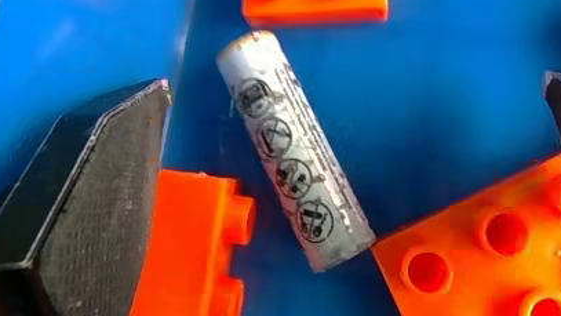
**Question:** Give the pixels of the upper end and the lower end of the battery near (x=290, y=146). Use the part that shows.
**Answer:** (x=238, y=37) and (x=345, y=261)

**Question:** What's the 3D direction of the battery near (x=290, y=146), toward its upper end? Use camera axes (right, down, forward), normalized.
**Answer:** (-0.43, -0.90, 0.10)

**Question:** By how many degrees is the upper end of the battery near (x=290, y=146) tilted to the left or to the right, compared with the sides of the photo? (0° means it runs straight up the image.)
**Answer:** 25° left.

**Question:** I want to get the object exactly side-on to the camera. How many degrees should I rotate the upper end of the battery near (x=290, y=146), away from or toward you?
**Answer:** Turn it 7° toward me.

